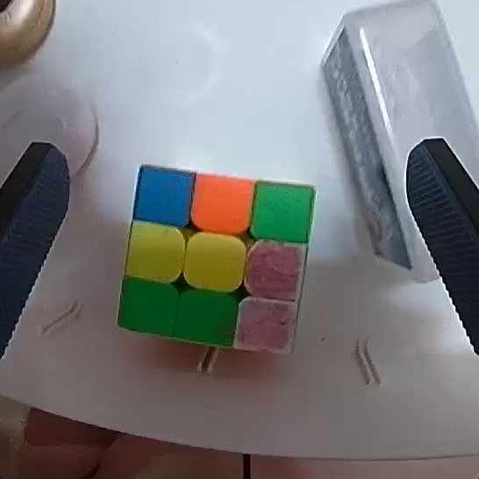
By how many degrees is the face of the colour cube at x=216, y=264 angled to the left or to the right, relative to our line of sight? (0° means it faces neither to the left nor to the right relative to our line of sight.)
to the left by 6°
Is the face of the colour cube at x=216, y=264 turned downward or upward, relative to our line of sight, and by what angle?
downward by 8°
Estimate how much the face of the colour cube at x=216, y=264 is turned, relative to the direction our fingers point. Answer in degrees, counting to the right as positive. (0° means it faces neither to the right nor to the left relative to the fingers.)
-5
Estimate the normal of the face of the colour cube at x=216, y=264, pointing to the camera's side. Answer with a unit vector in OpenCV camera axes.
(-0.06, 0.09, -0.99)
